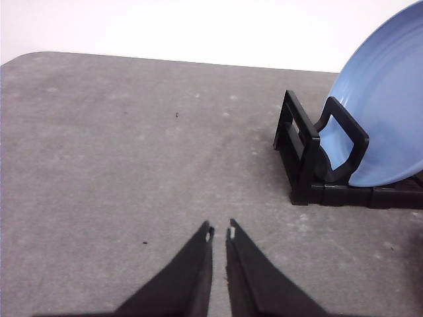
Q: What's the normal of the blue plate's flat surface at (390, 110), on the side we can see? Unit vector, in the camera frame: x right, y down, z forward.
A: [-0.92, -0.32, -0.24]
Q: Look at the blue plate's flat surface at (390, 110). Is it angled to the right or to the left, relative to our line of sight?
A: To the left
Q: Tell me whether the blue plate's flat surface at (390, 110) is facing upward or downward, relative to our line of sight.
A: Upward
